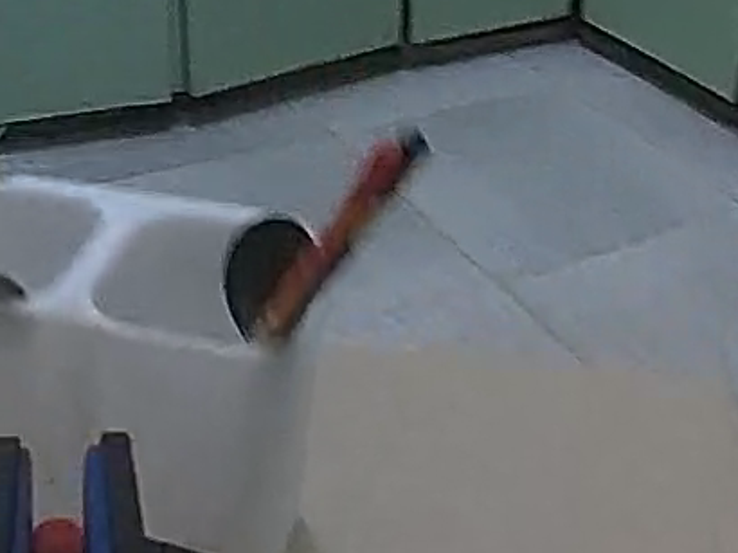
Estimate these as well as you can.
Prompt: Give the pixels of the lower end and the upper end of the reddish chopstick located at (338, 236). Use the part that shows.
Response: (260, 340) and (415, 129)

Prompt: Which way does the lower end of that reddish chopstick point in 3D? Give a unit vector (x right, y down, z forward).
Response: x=-0.41, y=0.49, z=0.77

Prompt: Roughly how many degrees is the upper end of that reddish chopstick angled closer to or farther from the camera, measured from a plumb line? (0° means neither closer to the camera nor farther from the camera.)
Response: 24 degrees closer to the camera.

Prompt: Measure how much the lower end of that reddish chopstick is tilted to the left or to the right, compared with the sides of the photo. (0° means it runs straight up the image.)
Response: 36 degrees to the left.

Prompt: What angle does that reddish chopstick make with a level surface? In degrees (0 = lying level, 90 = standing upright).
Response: 58 degrees.

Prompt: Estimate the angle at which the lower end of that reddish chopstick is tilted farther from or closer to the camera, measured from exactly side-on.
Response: 50 degrees farther from the camera.

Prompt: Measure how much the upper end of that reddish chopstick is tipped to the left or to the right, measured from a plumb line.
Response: 23 degrees to the right.

